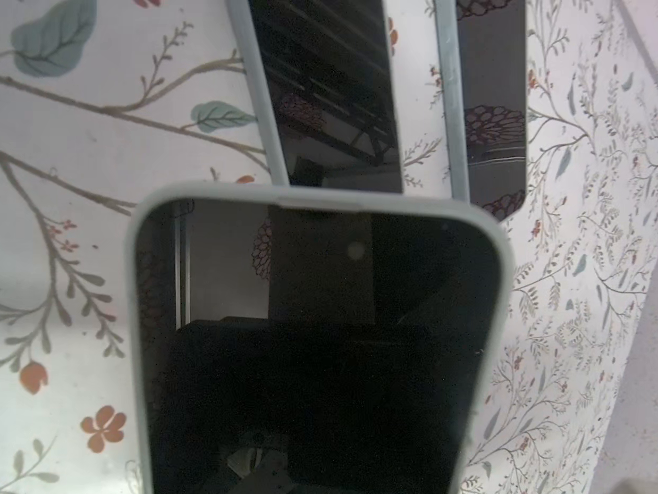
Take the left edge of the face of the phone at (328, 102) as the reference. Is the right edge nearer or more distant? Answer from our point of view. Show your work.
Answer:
Normal (right, down, forward): (0.63, 0.09, -0.77)
Result: more distant
